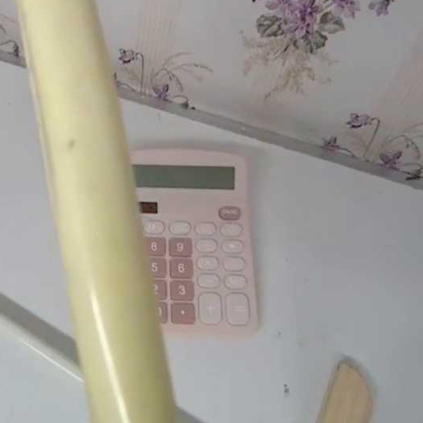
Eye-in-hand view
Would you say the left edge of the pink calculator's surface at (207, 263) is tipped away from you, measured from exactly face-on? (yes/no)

no

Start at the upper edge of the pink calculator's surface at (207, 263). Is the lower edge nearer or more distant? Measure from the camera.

nearer

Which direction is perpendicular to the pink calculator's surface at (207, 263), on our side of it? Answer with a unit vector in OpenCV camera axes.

[0.18, -0.39, -0.90]

